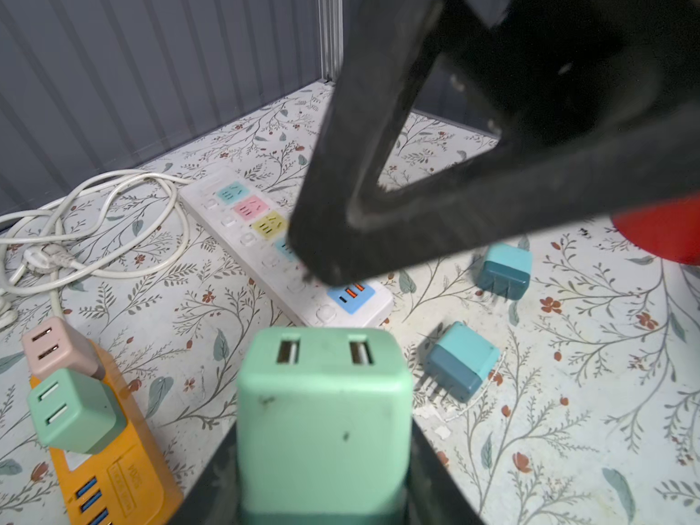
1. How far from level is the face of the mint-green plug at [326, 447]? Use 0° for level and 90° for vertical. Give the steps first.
Normal (right, down, forward): [0.09, 0.11, -0.99]
Up: [0.00, -0.66, -0.76]
Result: 47 degrees.
